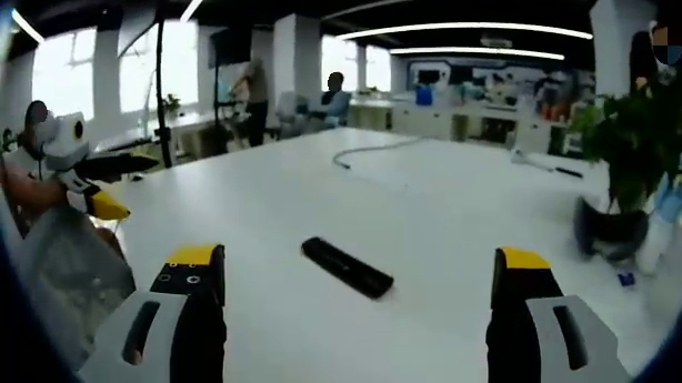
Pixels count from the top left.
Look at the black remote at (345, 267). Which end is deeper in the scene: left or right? Left.
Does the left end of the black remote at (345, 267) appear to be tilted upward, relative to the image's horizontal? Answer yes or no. Yes.
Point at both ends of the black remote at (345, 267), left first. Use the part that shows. (304, 241) and (387, 291)
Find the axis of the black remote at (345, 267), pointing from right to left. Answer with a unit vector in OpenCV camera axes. (-0.72, -0.29, 0.63)
